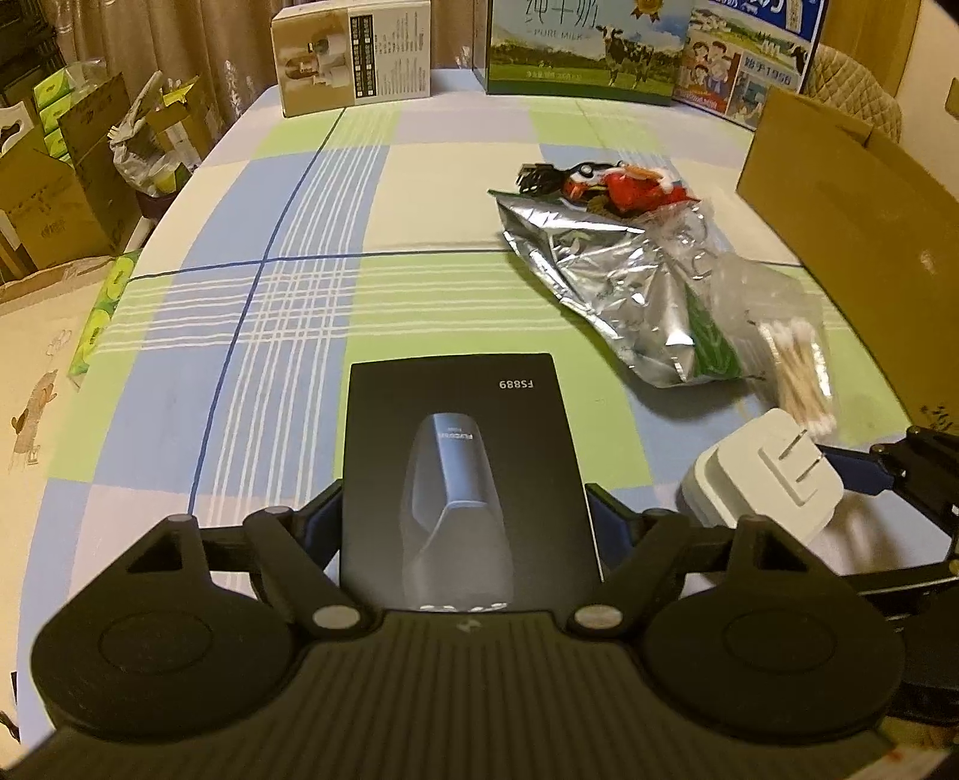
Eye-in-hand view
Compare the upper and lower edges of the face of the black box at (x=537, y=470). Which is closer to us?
the lower edge
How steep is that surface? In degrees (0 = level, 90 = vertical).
1 deg
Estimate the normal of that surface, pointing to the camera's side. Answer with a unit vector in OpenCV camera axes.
[0.05, -0.58, -0.81]
